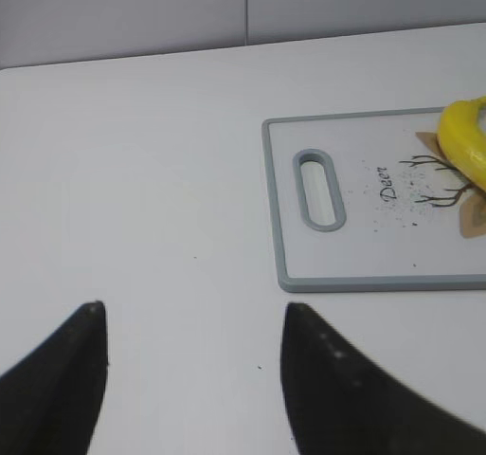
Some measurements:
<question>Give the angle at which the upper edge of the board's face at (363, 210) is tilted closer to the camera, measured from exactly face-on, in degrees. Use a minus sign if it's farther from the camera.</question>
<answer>-42</answer>
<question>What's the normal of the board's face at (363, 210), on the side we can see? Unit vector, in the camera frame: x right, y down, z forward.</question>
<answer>[-0.03, -0.63, -0.77]</answer>
